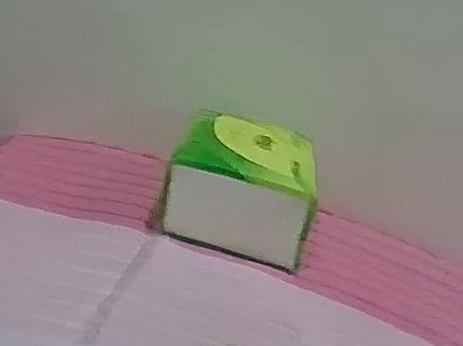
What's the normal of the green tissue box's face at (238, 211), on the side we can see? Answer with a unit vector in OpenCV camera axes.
(-0.09, 0.31, -0.95)
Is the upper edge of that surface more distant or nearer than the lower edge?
Nearer
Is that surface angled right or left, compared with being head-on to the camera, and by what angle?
5° left
